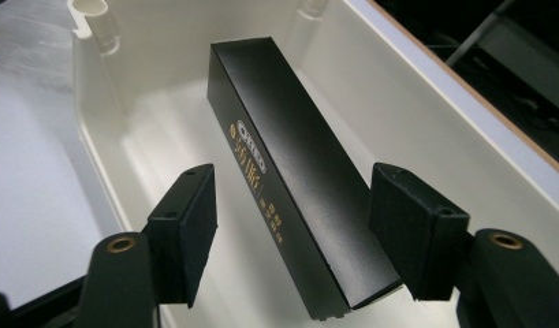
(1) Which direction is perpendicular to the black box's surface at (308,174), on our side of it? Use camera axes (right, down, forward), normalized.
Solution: [0.26, -0.50, -0.82]
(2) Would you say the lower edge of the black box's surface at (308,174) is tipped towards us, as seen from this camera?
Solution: yes
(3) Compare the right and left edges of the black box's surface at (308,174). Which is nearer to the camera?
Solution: the left edge
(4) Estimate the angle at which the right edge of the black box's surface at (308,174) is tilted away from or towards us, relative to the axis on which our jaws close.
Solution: 13 degrees away from us
